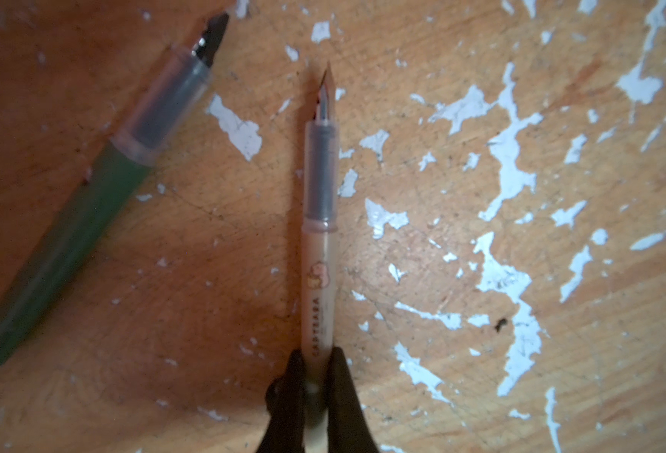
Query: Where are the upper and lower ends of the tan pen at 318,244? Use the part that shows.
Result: 320,65 and 316,447
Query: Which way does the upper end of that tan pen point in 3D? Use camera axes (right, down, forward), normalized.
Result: (0.02, -0.98, -0.19)
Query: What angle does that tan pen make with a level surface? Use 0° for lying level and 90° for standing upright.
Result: 3°
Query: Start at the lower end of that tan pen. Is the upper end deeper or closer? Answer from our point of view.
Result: Closer
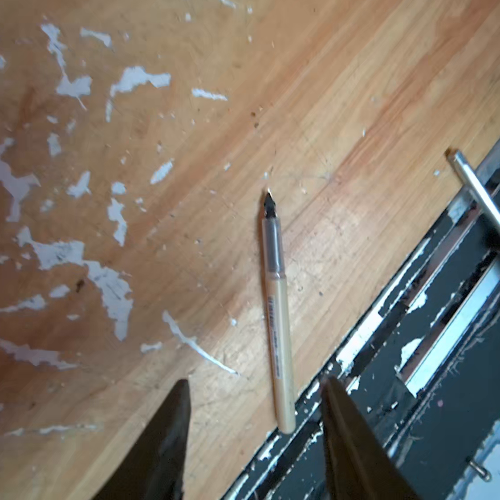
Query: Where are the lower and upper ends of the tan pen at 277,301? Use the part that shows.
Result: 287,433 and 268,190
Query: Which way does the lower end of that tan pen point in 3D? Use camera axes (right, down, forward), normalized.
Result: (0.08, 0.99, 0.08)
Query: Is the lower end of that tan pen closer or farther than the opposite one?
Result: Farther
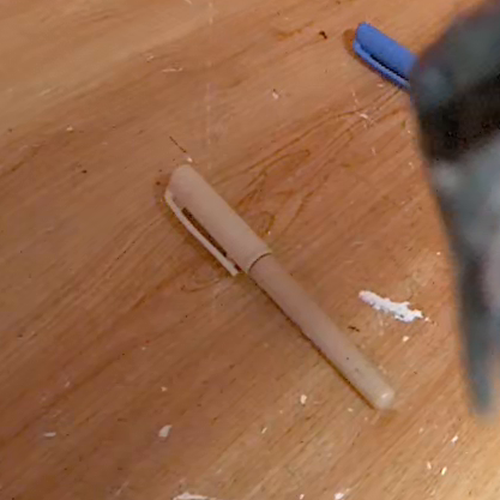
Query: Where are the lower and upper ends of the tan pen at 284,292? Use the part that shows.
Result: 393,402 and 167,176
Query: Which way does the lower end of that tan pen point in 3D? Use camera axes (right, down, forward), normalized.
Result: (0.61, 0.64, -0.46)
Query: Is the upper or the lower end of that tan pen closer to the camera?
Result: Lower
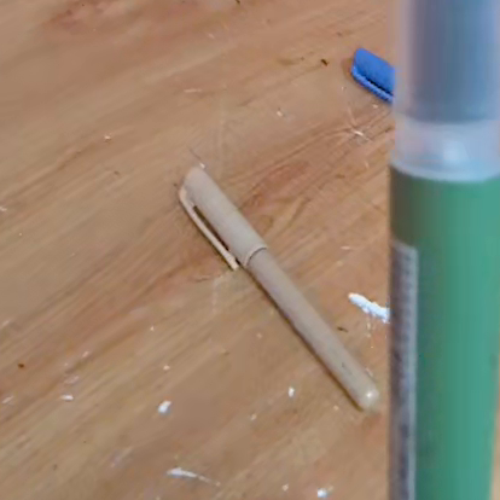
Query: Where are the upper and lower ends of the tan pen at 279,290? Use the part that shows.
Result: 183,175 and 377,406
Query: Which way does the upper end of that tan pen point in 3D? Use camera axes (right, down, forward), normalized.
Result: (-0.57, -0.64, 0.51)
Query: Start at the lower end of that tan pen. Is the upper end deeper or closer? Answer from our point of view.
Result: Deeper
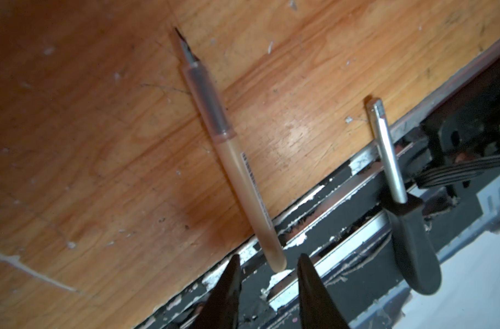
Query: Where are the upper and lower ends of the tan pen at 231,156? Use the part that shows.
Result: 176,28 and 281,270
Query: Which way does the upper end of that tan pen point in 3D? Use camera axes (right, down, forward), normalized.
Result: (-0.38, -0.87, -0.31)
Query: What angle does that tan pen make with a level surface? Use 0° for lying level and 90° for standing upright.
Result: 1°
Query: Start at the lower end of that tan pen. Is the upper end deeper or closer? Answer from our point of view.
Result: Closer
